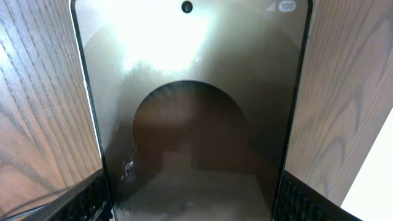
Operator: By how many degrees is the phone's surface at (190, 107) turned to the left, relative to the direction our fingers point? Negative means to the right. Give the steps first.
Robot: Normal (right, down, forward): [-0.03, 0.32, -0.95]
Fingers: [0.01, -0.44, 0.90]
Result: 1
